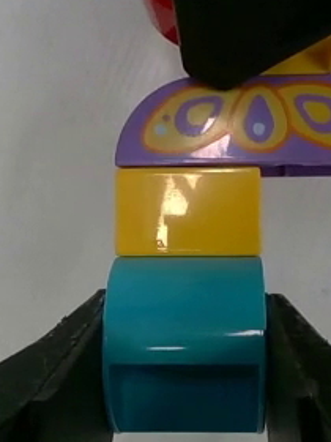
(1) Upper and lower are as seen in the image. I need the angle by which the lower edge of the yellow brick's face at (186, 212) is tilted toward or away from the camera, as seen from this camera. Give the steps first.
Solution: Normal (right, down, forward): (-0.11, 0.00, -0.99)
Result: toward by 1 degree
